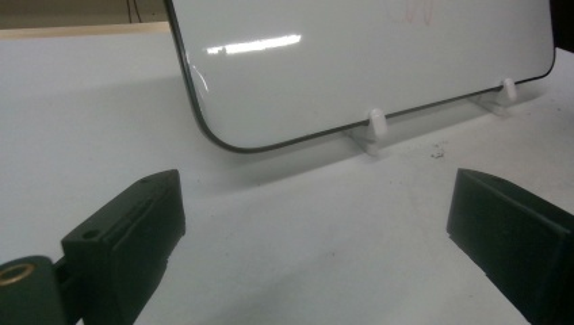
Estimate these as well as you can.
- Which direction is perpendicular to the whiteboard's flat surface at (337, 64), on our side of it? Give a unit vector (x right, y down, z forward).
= x=0.41, y=0.02, z=-0.91
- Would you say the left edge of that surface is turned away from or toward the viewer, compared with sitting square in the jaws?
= toward
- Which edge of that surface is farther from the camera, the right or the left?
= right
